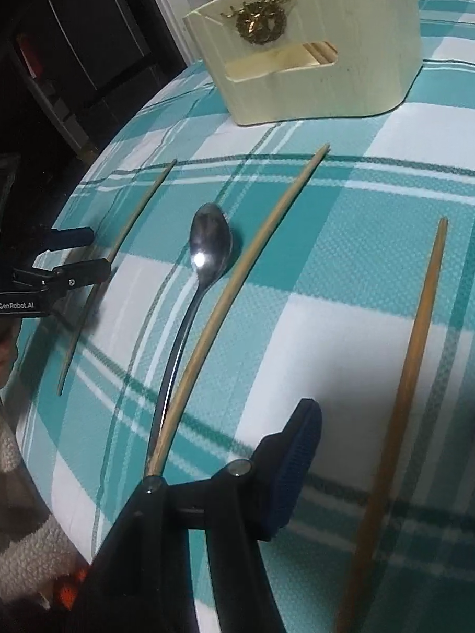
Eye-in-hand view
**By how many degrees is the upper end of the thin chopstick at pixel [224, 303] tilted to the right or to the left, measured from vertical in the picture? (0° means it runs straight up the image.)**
right by 28°

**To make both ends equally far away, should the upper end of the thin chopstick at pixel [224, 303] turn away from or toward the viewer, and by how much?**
turn it toward the viewer by 10°

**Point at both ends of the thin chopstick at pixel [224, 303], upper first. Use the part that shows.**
[328, 144] and [154, 478]

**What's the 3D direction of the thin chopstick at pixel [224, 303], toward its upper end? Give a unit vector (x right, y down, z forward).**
(0.47, -0.88, 0.10)

